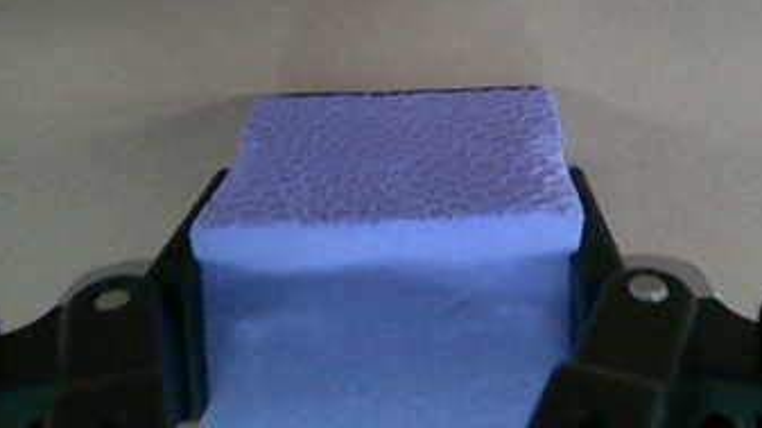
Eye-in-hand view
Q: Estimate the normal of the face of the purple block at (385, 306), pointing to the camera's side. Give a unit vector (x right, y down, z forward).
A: (-0.07, 0.39, -0.92)
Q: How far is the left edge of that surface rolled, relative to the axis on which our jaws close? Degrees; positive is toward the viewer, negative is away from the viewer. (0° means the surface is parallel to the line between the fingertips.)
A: 0
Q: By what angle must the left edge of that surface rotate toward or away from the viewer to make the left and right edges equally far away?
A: Turn it toward the viewer by 4 degrees
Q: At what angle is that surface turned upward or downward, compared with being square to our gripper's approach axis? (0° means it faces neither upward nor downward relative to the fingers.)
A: Up by 4 degrees
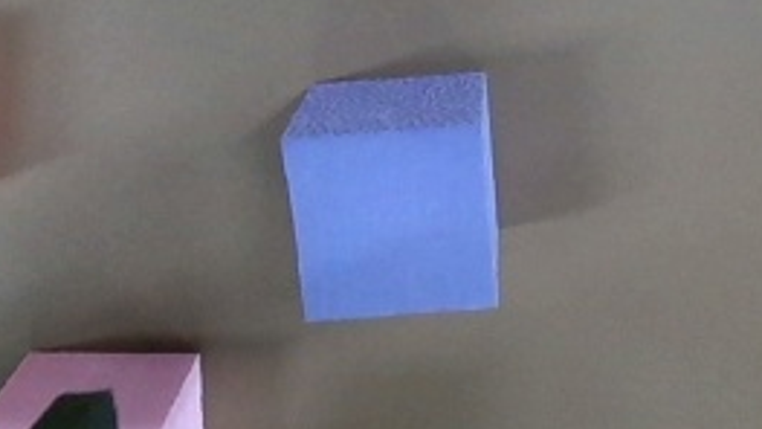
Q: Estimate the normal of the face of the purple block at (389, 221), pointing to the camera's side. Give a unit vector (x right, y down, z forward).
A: (-0.10, 0.39, -0.92)
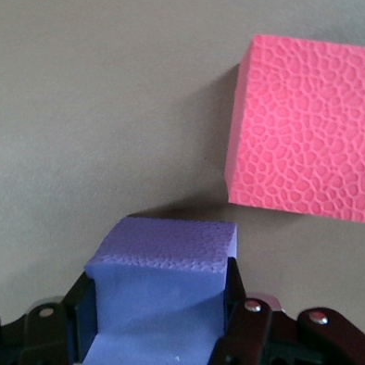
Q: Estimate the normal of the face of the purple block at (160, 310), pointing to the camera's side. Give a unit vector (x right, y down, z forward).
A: (-0.13, 0.24, -0.96)
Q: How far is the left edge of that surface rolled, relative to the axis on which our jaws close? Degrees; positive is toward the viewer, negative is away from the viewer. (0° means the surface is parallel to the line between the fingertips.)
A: -8
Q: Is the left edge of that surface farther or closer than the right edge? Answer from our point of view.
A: Farther
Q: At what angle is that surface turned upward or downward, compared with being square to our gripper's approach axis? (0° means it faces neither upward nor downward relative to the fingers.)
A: Down by 1 degree
